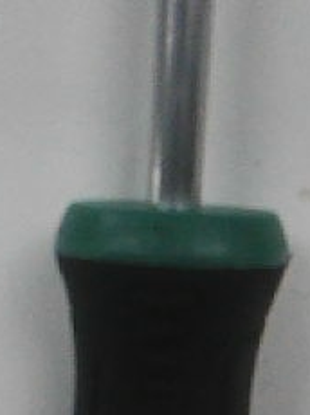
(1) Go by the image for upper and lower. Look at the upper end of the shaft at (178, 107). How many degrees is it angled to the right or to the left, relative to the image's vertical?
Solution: 2° right
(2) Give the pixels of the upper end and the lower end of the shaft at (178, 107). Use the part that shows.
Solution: (183, 0) and (174, 206)
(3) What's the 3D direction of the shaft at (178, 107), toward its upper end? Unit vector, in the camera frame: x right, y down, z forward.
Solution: [0.04, -1.00, -0.02]
